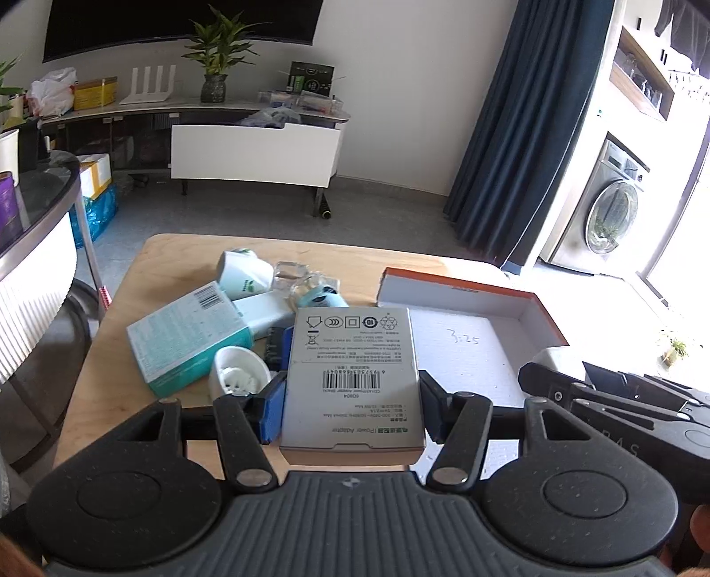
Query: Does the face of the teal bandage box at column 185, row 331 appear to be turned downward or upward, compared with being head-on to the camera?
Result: up
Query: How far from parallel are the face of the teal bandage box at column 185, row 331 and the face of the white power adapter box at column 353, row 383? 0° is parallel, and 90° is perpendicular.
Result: 9 degrees
